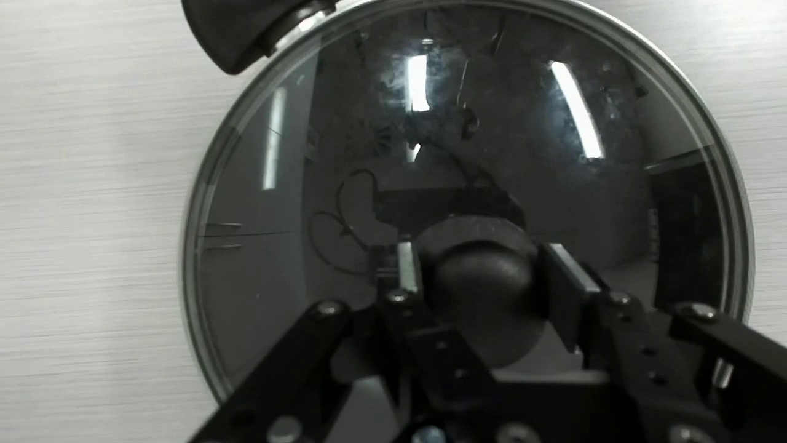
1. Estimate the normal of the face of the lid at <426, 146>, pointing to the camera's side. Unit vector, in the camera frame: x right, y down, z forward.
x=-0.04, y=0.13, z=-0.99
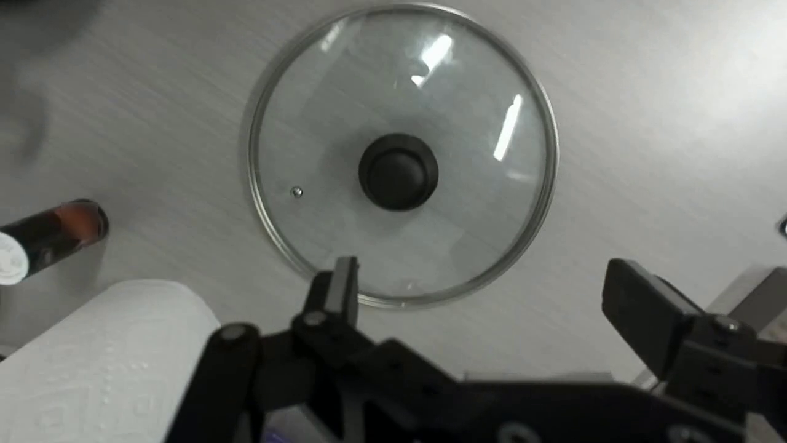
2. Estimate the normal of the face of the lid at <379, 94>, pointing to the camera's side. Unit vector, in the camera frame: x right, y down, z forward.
x=-0.07, y=0.29, z=-0.96
